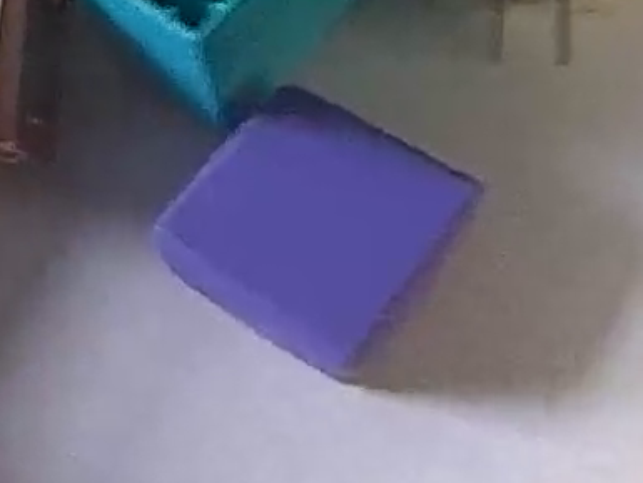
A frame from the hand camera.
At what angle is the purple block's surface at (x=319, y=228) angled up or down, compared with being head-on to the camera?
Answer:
19 degrees up
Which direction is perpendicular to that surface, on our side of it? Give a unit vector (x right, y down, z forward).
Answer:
[-0.10, -0.32, -0.94]
